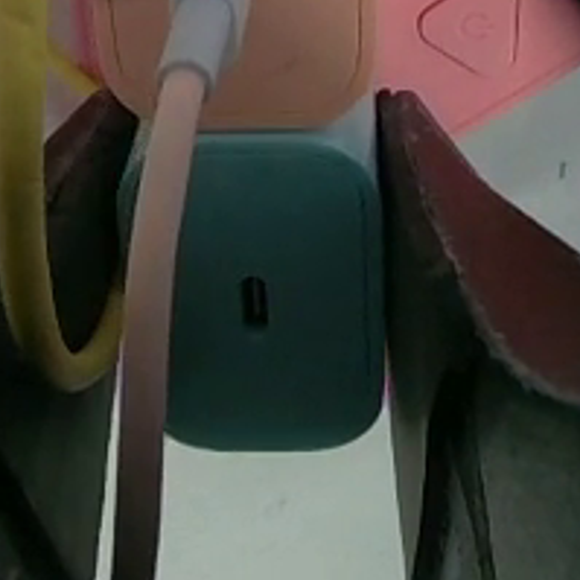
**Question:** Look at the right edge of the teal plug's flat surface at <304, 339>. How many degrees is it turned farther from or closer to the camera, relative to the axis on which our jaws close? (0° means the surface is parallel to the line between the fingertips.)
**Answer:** farther from the camera by 4°

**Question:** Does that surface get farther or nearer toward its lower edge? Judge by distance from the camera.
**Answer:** farther

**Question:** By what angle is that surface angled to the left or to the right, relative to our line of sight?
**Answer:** to the right by 5°

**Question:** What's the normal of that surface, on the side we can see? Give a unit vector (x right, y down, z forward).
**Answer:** (0.06, 0.52, -0.85)

